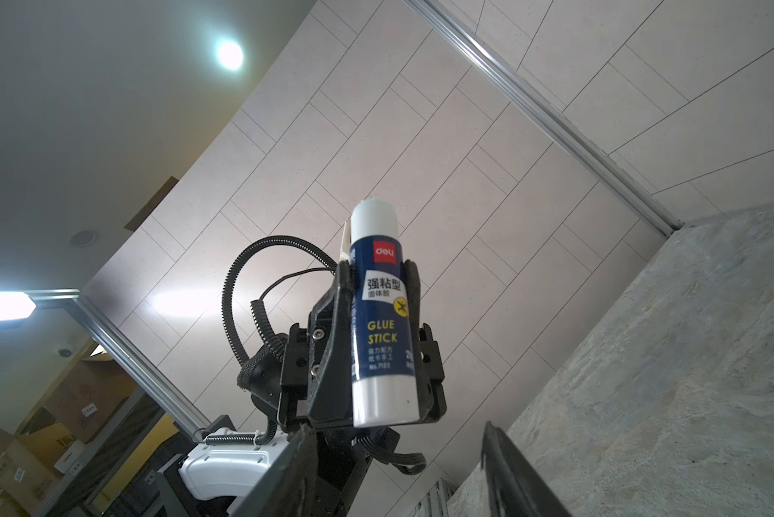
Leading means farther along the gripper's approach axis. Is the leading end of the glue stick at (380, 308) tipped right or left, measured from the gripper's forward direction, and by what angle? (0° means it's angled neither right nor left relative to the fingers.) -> left by 5 deg
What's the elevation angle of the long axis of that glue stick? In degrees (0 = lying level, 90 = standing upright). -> 42 deg
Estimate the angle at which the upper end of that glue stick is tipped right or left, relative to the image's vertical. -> left by 3 deg
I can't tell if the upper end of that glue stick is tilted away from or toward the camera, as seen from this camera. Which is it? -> away from the camera
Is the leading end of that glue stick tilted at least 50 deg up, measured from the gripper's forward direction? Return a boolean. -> false
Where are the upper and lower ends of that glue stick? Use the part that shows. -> (375, 199) and (386, 425)
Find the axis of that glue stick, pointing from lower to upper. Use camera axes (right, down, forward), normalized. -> (-0.06, -0.86, 0.51)
